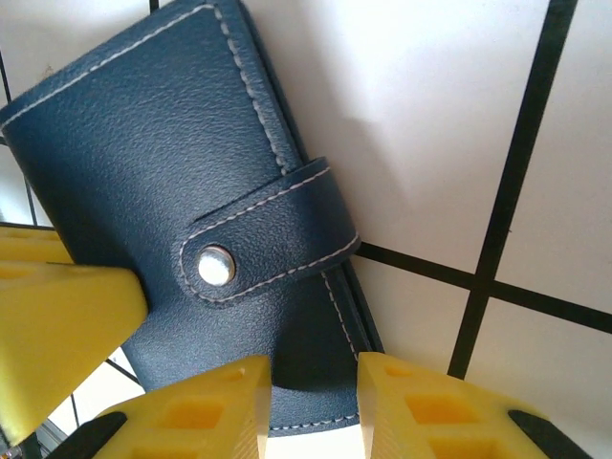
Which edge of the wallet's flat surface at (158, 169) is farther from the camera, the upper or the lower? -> Lower
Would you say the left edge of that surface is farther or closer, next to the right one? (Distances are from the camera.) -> Farther
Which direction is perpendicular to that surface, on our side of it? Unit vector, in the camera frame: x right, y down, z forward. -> (-0.26, 0.30, -0.92)
